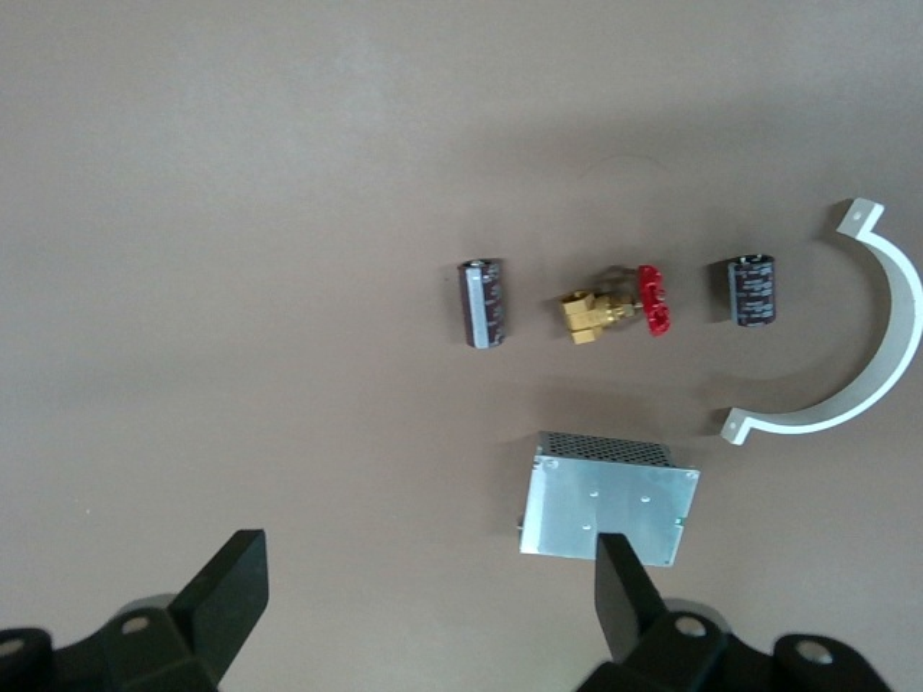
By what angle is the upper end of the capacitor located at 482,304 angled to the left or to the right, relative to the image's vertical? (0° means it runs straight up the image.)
Left by 7°
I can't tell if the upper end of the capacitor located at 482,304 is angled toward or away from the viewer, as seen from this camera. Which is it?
Toward
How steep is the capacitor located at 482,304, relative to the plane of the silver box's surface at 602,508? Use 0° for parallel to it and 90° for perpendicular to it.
1°
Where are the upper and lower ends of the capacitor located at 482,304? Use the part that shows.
477,259 and 488,348
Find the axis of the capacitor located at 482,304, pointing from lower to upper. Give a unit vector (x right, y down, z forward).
[-0.12, -0.94, -0.32]
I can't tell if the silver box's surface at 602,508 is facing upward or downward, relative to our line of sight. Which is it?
Down
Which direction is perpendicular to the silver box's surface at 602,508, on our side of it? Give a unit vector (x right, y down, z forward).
[-0.05, 0.34, -0.94]
